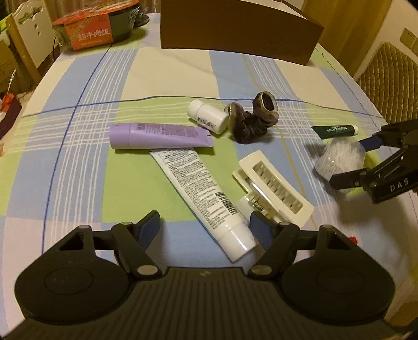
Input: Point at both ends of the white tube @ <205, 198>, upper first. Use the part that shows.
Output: <165, 141> and <246, 253>
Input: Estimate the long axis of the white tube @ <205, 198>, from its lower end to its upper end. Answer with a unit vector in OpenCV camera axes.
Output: (-0.53, -0.66, 0.53)
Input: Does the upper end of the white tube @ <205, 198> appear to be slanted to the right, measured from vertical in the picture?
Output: Nope.
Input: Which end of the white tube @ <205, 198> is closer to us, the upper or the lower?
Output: Lower.
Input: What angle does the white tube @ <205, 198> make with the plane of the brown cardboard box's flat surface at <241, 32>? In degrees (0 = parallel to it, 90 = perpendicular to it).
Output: 61°.
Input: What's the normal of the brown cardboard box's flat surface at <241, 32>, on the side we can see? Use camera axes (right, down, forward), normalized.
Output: (0.09, 0.89, -0.46)
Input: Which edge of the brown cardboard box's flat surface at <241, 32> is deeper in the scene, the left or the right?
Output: Right.
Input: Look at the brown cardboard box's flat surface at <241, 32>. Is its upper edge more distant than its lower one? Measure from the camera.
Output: Nope.
